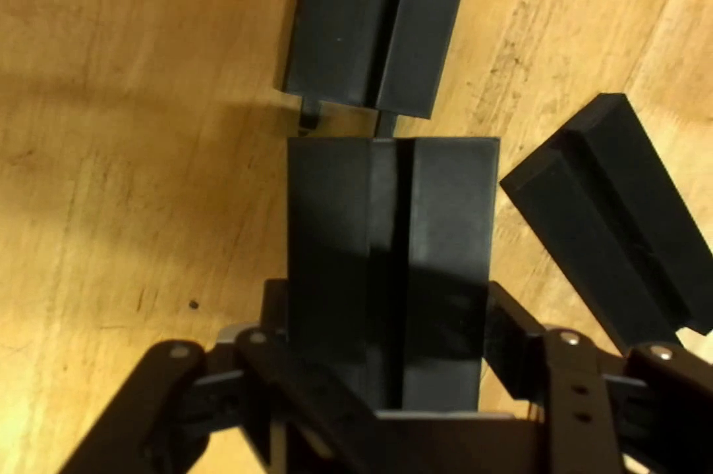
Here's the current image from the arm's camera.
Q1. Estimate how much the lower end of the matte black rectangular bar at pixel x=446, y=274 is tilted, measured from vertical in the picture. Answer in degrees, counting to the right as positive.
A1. -4

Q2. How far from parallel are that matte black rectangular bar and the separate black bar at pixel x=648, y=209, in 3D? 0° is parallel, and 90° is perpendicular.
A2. 39 degrees

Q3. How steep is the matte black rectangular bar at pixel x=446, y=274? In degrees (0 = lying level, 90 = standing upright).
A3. 6 degrees

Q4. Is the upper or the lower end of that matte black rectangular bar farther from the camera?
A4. lower

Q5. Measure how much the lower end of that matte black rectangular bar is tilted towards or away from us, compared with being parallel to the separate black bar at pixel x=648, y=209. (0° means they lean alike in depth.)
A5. 19 degrees towards

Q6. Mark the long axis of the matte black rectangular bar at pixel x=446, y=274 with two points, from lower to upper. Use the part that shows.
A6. x=436, y=414 and x=457, y=137

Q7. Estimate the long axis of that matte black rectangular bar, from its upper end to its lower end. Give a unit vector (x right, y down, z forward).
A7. [-0.04, 0.98, 0.17]

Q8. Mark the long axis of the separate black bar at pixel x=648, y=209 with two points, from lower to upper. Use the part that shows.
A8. x=703, y=333 and x=597, y=95

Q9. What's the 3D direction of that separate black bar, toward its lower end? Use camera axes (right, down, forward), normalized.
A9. [0.53, 0.75, 0.40]

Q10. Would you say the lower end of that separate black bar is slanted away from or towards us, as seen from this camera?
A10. away

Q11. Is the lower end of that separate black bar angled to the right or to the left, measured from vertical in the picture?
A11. right

